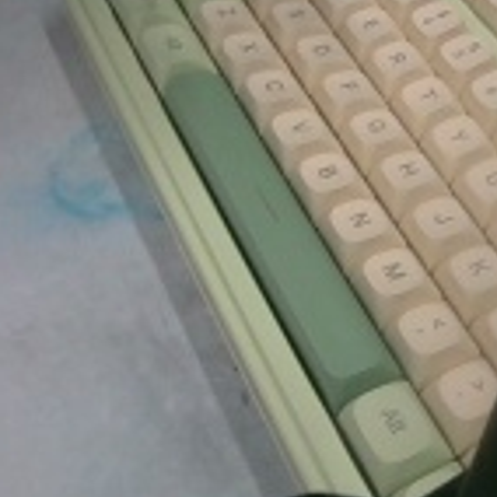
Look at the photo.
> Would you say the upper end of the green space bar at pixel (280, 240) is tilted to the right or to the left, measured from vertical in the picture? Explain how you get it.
Ends: upper (182, 71); lower (370, 395)
Result: Left.
